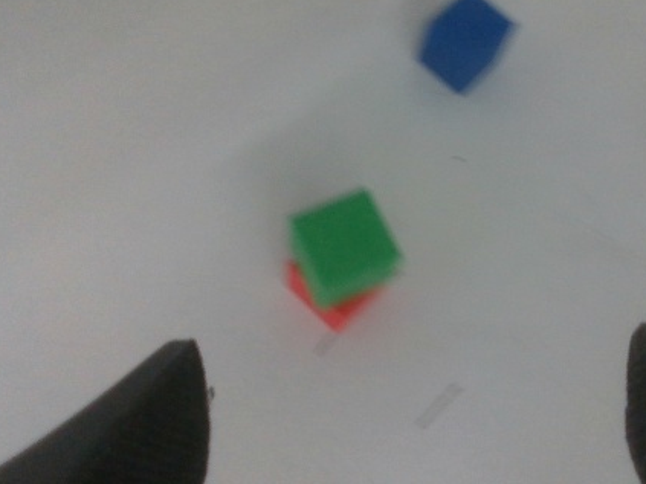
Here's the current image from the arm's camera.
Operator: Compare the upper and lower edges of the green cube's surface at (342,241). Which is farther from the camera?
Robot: Upper.
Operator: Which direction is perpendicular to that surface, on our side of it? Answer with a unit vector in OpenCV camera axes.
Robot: x=0.06, y=-0.29, z=-0.96
